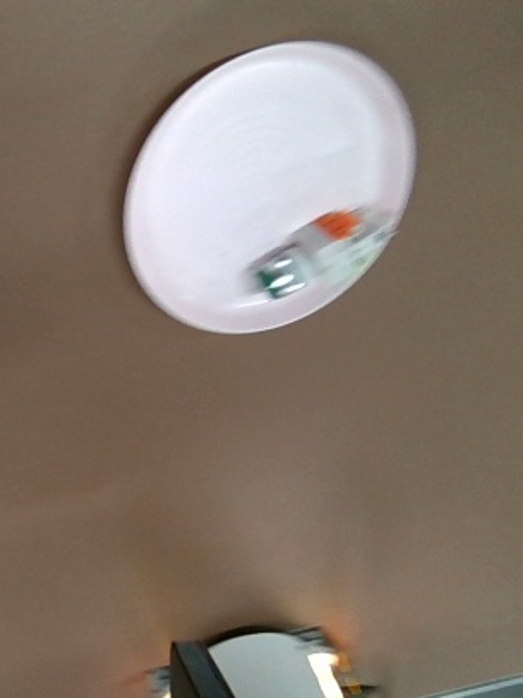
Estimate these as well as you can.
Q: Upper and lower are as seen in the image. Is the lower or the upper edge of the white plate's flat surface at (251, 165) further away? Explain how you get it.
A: Normal (right, down, forward): [0.38, 0.49, -0.78]
Result: lower
